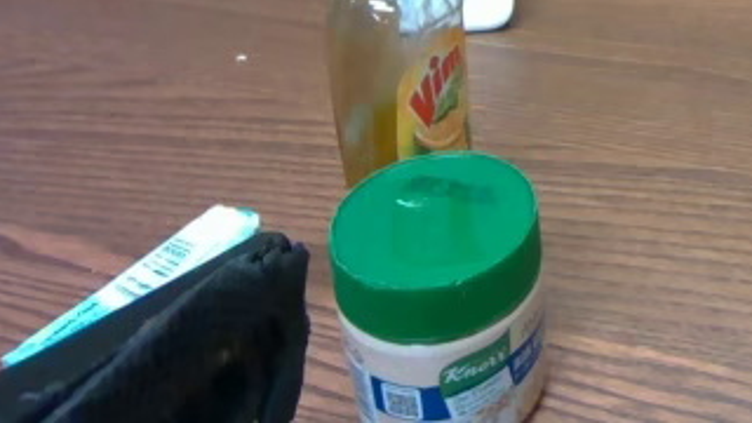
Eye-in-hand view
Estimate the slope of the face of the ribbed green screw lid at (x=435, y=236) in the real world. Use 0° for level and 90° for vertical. 1 degree.
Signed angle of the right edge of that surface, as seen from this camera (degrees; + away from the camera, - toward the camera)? -10
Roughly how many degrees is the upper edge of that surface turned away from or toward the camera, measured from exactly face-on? Away by 47 degrees.
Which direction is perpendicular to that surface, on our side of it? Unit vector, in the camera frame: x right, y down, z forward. x=-0.15, y=-0.75, z=-0.64
